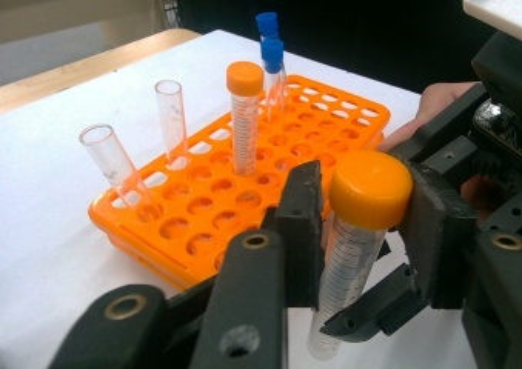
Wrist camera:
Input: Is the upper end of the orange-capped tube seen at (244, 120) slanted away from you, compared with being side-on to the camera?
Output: no
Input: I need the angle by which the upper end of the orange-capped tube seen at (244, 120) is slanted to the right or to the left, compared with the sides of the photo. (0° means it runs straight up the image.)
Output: 1 degree to the right
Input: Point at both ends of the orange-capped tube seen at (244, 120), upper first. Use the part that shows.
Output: (245, 63) and (243, 174)
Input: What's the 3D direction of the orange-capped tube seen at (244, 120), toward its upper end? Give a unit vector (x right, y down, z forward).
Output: x=0.05, y=-0.64, z=-0.77
